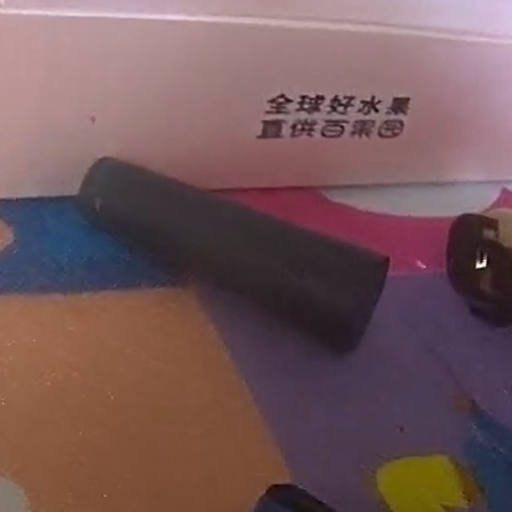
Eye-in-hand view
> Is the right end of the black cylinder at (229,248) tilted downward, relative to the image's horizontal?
yes
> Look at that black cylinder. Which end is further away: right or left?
left
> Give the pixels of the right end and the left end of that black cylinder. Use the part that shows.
(374,313) and (82,184)
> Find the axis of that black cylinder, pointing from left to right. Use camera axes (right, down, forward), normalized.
[0.88, 0.38, -0.26]
